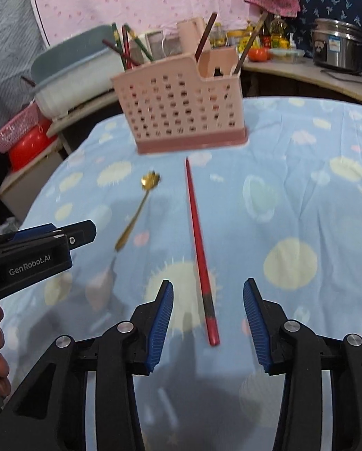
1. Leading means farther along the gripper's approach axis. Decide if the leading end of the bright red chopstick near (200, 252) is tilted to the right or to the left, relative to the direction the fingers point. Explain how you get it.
Ends: upper (186, 158); lower (215, 346)
Axis, lower to upper (right, down, forward): x=-0.06, y=-0.73, z=0.68
Fingers: x=0.12, y=-0.22, z=0.97
Result: to the left
